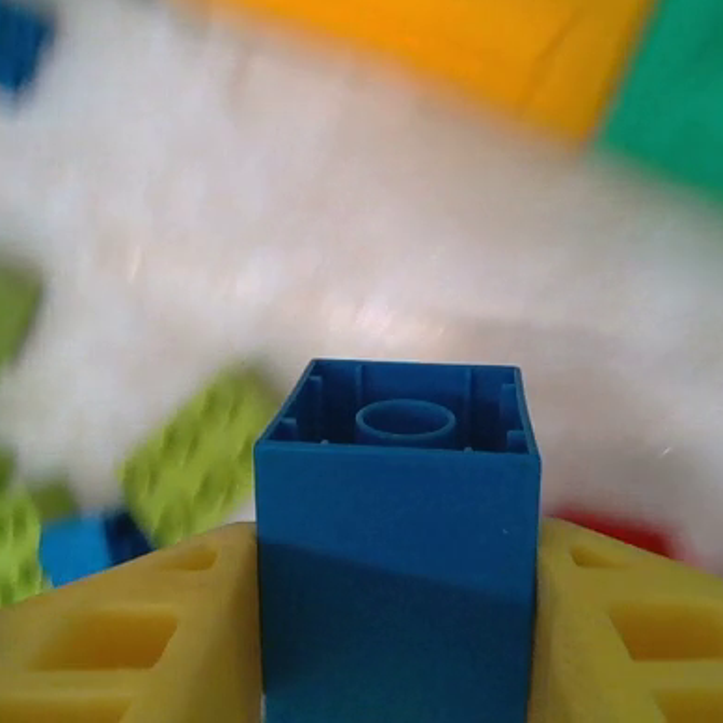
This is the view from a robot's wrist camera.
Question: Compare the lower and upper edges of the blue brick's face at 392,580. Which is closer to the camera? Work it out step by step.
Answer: Normal (right, down, forward): [-0.14, 0.26, -0.96]
Result: upper

